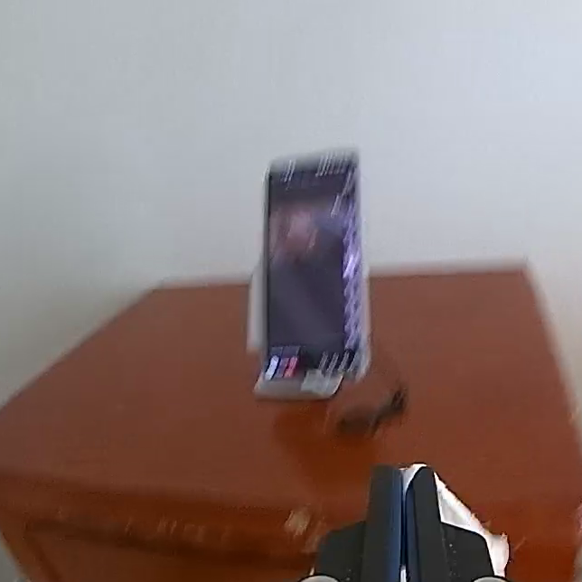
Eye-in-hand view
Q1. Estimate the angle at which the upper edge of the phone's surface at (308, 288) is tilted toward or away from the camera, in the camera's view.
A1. Away from the camera by 6°

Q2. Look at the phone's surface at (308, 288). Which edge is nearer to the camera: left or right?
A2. The right edge

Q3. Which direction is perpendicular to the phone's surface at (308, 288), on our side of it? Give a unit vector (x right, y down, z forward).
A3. [-0.46, -0.08, -0.88]

